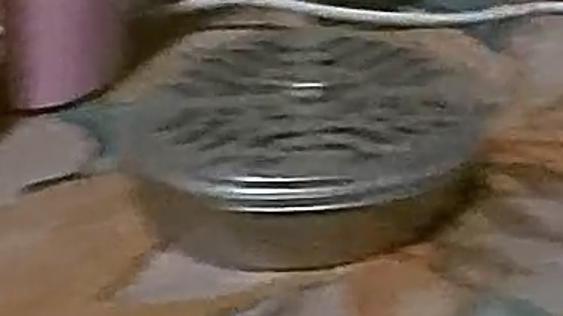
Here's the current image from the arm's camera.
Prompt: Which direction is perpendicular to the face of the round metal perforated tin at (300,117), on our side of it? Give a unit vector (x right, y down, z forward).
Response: (0.02, -0.84, -0.54)

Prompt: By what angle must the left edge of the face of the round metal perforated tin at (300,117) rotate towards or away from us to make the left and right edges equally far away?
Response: turn it 5 deg away from us

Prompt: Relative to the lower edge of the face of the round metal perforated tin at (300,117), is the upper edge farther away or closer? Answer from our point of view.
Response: farther away

